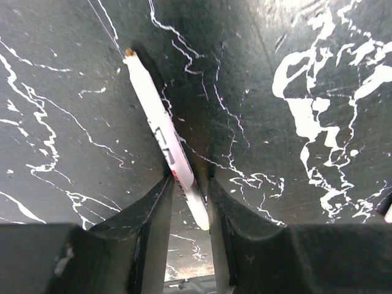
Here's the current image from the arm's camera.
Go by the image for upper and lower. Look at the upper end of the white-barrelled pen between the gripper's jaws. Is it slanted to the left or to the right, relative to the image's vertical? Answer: Left.
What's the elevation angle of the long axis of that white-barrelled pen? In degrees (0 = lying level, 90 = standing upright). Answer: 3 degrees.
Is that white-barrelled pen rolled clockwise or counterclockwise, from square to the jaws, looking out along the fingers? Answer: CCW.
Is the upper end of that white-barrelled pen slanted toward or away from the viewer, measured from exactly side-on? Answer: Toward.
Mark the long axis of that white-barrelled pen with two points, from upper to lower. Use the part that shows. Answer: column 126, row 49 and column 208, row 229
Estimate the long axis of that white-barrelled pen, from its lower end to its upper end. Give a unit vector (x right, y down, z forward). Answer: [-0.27, -0.74, -0.62]
